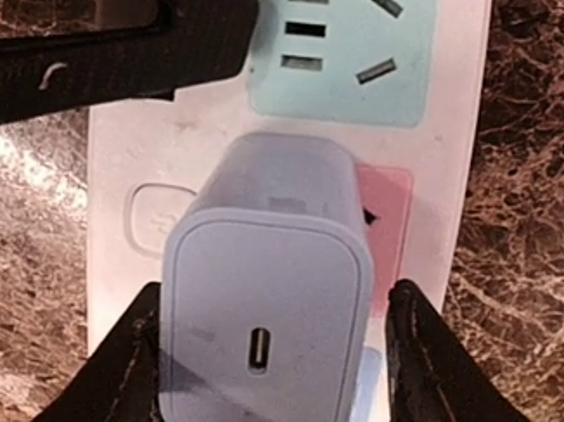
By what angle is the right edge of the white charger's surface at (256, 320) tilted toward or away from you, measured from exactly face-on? 7° toward me
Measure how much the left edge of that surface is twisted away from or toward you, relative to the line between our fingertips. 4° away from me
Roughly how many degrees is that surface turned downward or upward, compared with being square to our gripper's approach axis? 24° upward
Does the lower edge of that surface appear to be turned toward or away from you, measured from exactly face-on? away from me
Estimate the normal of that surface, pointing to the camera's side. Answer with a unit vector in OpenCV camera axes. x=-0.07, y=0.36, z=-0.93
